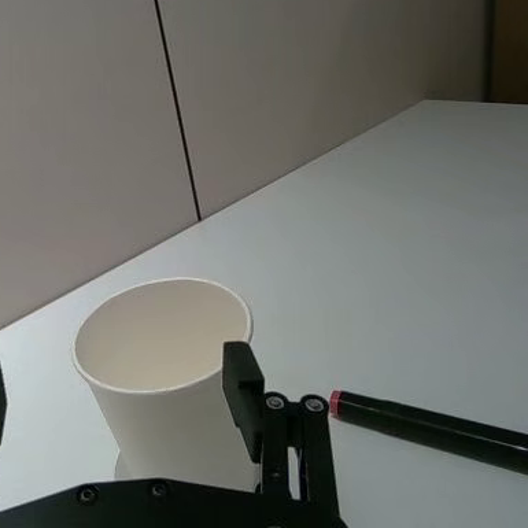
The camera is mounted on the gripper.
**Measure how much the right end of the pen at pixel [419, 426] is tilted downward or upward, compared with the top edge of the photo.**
15° down.

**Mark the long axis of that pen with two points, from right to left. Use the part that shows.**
[527, 456] and [330, 402]

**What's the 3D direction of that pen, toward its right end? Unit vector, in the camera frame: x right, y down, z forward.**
(0.97, 0.14, -0.21)

